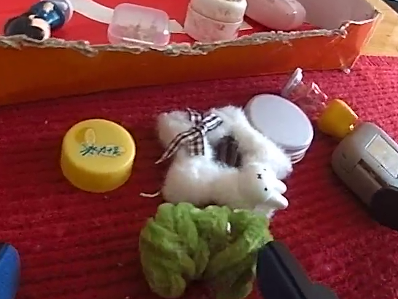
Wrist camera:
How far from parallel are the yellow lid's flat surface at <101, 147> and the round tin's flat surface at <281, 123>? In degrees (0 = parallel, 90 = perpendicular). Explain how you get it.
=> Normal (right, down, forward): x=0.31, y=-0.63, z=-0.71
Other normal: x=0.29, y=-0.62, z=-0.73
Result: 1°
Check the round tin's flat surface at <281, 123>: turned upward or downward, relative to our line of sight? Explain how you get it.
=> Normal (right, down, forward): x=0.29, y=-0.62, z=-0.73
Result: up
